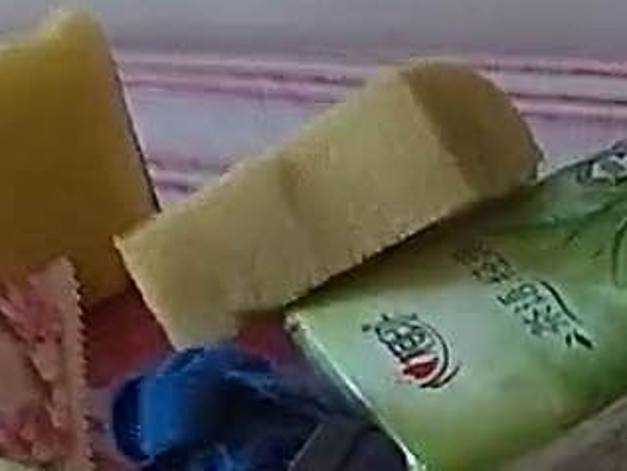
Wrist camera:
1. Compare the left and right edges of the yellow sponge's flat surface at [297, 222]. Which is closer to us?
Right
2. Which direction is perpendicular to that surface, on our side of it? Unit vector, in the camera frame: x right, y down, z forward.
[-0.39, 0.21, -0.90]
